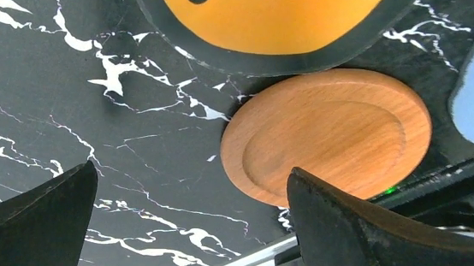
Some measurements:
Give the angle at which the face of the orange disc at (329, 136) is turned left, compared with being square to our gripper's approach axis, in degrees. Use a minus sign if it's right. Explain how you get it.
Normal (right, down, forward): [0.02, 0.72, -0.69]
Fingers: [-0.07, -0.77, 0.63]
Result: 4
